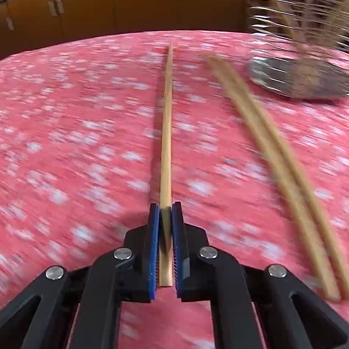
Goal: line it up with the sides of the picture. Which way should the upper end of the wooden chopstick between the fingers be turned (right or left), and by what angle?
Turn it 1° left.

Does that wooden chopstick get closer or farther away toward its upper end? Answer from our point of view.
Farther away.

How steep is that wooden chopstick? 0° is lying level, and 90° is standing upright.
0°.

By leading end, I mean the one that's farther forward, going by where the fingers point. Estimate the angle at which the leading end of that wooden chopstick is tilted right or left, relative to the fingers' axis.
1° right.

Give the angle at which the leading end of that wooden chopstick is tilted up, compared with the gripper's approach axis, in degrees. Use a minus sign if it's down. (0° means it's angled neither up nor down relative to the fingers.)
36

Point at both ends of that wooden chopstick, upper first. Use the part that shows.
column 168, row 43 and column 164, row 286

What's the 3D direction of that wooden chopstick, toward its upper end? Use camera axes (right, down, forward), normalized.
[-0.01, -0.84, 0.55]

